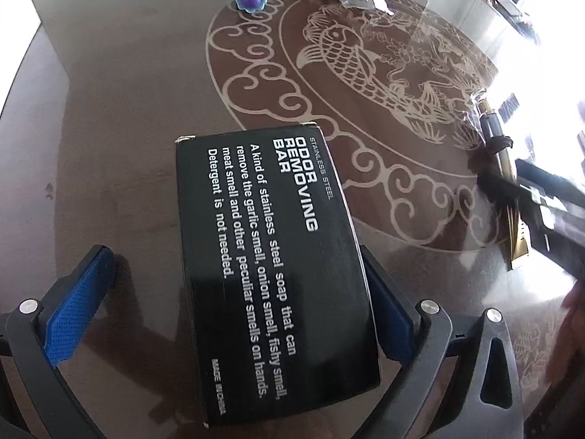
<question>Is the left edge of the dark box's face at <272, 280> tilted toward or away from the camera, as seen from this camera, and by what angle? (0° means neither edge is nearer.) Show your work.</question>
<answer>Normal (right, down, forward): [0.15, -0.35, -0.93]
Result: 5 deg toward</answer>
